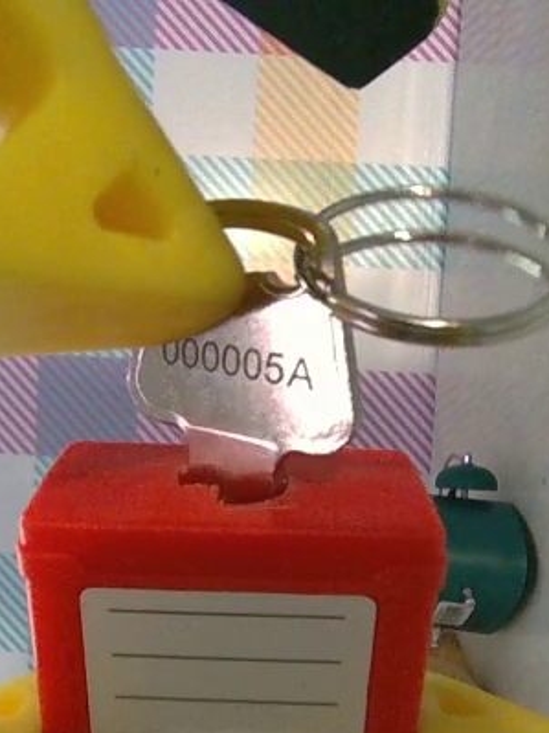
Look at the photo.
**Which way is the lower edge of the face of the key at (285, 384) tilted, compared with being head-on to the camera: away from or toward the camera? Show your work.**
Normal (right, down, forward): x=0.04, y=0.13, z=-0.99
Result: away from the camera

